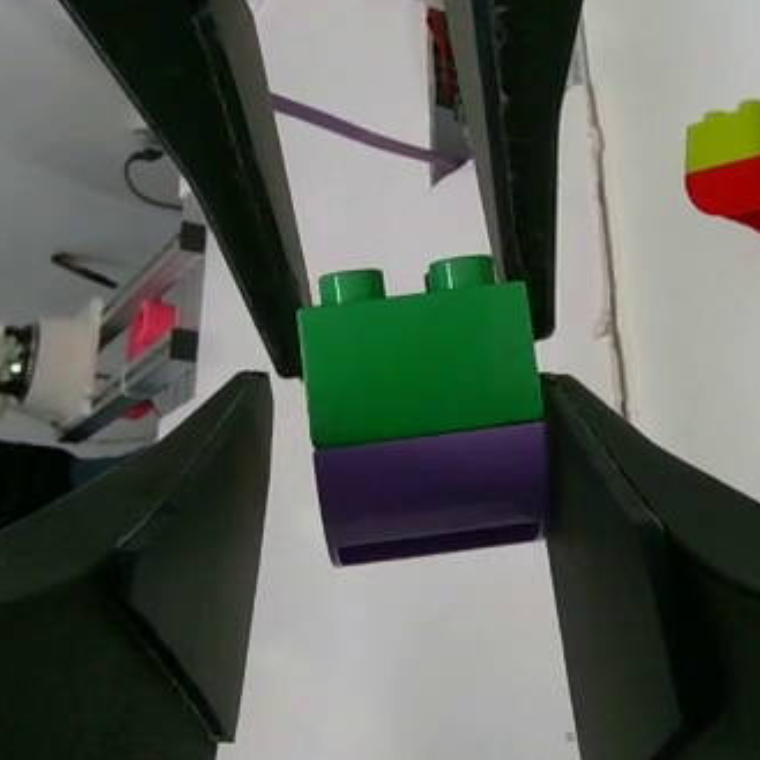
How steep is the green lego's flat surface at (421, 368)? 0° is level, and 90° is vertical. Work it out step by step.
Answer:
Normal (right, down, forward): x=-0.03, y=0.02, z=-1.00
Up: x=-0.85, y=-0.14, z=-0.52
Result: 58°.
